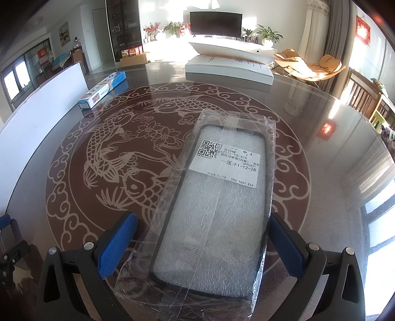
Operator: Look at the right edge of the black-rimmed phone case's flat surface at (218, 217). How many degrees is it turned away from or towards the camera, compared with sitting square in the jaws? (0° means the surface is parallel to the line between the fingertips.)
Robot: 4° towards
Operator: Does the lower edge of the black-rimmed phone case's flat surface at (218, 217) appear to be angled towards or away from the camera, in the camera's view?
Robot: Towards
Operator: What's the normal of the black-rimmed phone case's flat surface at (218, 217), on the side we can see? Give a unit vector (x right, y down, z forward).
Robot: (-0.07, -0.59, -0.80)
